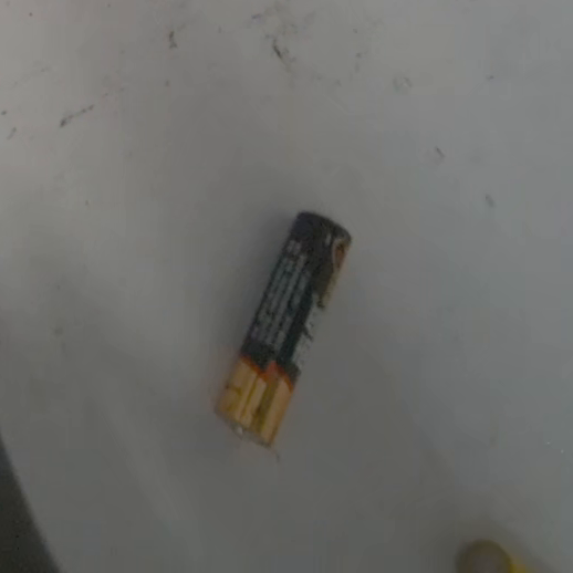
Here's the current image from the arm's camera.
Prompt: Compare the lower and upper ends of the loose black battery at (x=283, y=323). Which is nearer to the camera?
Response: lower

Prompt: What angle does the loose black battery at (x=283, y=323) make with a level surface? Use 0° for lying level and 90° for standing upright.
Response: 2°

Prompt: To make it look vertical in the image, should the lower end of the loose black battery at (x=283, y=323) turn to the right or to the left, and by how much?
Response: turn it right by 22°

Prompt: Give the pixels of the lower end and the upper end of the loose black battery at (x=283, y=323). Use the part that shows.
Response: (x=238, y=432) and (x=326, y=217)

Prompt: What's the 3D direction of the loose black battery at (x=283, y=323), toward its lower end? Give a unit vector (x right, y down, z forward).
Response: [-0.42, 0.87, -0.26]

